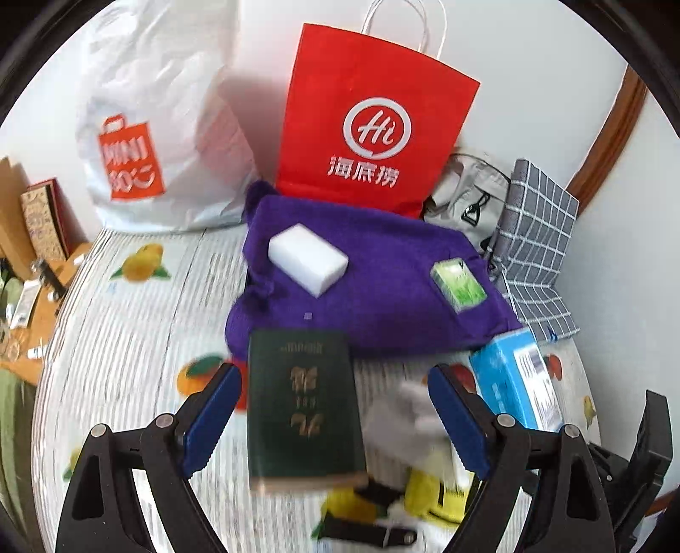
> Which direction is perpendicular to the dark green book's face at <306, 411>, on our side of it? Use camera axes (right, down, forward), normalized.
x=0.24, y=-0.63, z=-0.74
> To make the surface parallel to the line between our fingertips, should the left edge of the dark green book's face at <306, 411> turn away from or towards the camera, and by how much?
turn it 13 degrees away from the camera
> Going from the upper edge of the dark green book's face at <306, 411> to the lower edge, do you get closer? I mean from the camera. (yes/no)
yes
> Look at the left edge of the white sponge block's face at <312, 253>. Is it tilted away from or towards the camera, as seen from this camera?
towards
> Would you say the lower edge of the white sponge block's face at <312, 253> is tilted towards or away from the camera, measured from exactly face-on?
towards
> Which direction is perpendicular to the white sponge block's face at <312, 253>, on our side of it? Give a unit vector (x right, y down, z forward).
x=0.22, y=-0.61, z=-0.76
